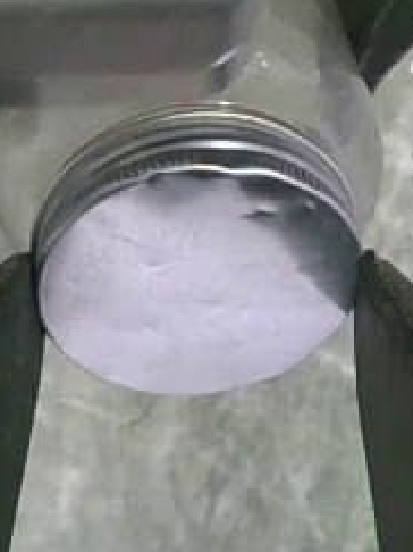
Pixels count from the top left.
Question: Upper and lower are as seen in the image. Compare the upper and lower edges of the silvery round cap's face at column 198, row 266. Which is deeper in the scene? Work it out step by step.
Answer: Normal (right, down, forward): [0.10, 0.67, -0.74]
Result: The lower edge.

